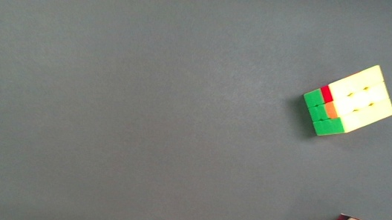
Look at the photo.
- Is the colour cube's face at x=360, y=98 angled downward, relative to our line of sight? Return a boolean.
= false
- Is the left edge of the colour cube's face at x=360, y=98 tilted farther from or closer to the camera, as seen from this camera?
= closer
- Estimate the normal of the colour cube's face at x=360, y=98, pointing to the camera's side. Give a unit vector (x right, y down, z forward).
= [0.12, -0.14, -0.98]
